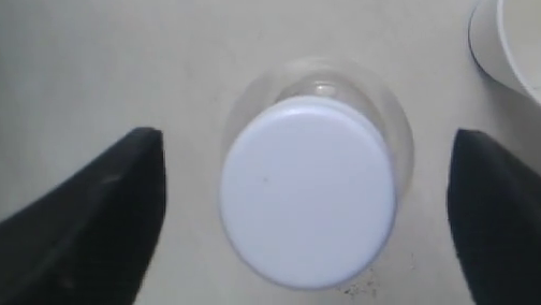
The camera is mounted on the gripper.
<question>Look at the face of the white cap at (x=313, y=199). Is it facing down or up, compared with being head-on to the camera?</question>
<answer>Down</answer>
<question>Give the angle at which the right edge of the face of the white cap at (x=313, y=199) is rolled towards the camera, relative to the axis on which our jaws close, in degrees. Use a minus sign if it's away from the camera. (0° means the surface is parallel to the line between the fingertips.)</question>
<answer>5</answer>
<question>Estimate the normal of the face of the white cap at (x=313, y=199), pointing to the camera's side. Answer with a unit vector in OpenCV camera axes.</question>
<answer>x=-0.14, y=0.12, z=-0.98</answer>
